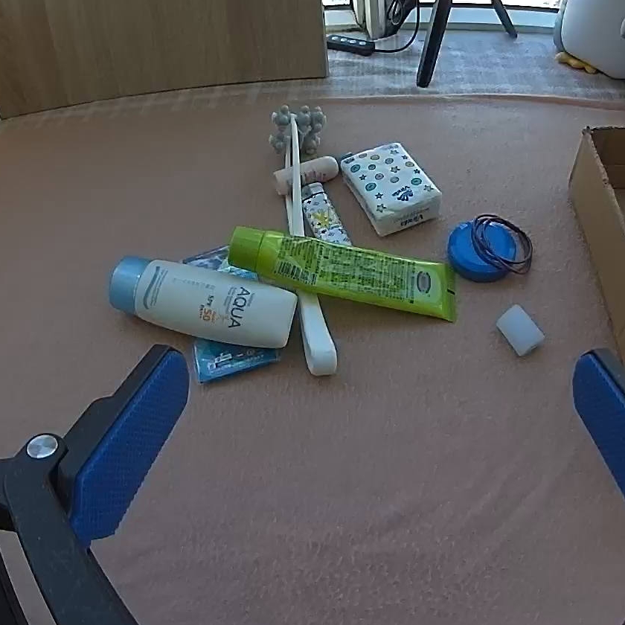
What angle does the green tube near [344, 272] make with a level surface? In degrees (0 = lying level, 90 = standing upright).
19 degrees.
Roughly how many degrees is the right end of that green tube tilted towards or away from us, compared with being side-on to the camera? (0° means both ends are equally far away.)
Away from us by 8 degrees.
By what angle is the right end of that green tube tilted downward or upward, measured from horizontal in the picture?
Downward by 12 degrees.
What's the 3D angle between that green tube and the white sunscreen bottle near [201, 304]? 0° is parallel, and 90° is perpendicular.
20 degrees.
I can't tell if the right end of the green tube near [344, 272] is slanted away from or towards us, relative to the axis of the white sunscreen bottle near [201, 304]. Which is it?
Away from us.
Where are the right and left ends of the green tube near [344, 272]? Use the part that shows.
[459, 296] and [229, 245]
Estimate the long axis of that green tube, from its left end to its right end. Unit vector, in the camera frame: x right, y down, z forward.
x=0.98, y=0.20, z=0.07
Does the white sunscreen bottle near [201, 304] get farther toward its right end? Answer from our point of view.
No.
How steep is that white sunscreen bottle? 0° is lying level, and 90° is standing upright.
1 degree.
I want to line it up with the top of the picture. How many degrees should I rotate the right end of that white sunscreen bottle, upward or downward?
Turn it upward by 16 degrees.
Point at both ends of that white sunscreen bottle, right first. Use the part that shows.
[292, 327] and [111, 277]
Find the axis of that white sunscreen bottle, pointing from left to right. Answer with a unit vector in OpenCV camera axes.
x=0.94, y=0.20, z=-0.27
